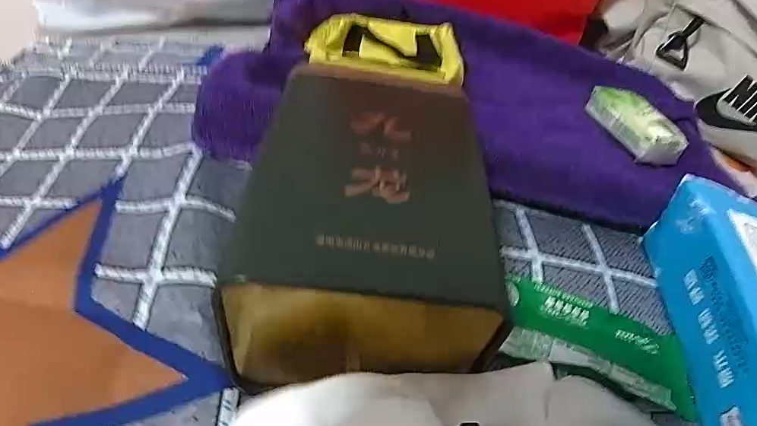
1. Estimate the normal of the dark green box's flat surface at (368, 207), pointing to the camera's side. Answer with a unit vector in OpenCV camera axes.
[0.18, -0.71, -0.68]
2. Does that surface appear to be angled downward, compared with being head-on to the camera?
nope
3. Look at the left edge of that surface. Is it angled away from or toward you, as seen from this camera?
toward
